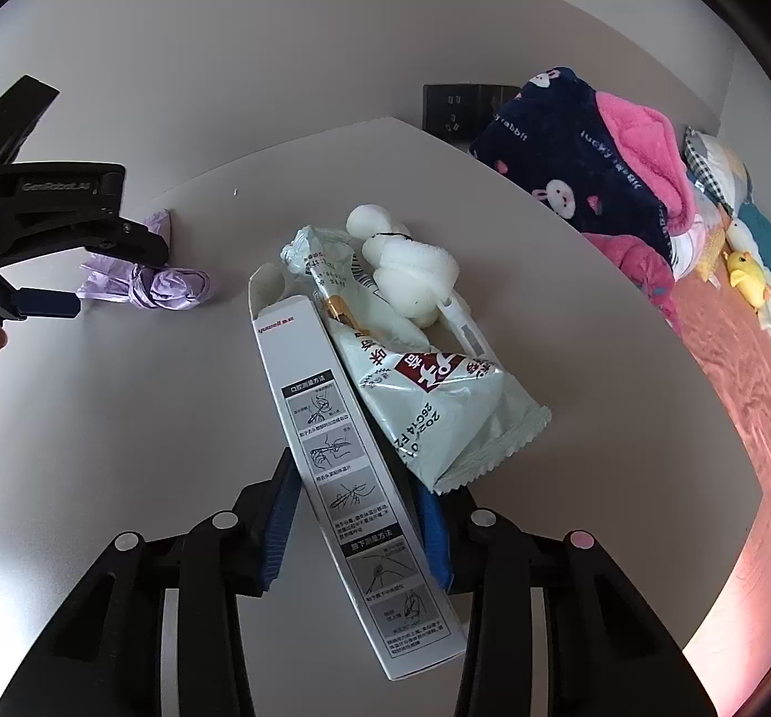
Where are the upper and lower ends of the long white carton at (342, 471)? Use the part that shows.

(267, 265) and (429, 668)

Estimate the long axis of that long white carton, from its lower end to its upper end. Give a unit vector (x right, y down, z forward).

[-0.41, -0.80, 0.43]

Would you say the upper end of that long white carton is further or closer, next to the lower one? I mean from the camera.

further

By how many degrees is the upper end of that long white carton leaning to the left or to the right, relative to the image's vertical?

22° left

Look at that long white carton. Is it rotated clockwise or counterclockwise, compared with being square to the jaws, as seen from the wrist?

CCW

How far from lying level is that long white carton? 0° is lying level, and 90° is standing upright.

2°

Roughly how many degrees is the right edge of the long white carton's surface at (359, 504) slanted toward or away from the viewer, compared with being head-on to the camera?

7° toward

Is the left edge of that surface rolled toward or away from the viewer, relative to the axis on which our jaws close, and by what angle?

8° away

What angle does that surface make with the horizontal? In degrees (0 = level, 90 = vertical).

5°

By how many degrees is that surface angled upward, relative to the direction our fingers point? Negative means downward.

40

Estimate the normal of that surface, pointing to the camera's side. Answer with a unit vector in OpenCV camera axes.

[-0.05, -0.46, -0.89]

